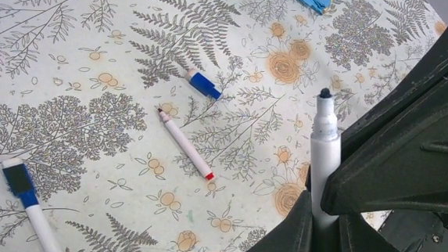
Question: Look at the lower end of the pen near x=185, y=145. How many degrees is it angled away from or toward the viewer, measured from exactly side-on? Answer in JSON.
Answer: {"direction": "toward", "degrees": 12}

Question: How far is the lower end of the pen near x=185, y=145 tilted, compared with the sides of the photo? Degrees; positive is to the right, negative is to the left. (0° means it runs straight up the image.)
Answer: 38

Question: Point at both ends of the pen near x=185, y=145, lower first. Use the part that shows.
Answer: x=212, y=179 and x=158, y=109

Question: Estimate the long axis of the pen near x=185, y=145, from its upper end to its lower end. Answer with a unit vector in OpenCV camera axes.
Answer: (0.58, 0.79, -0.19)

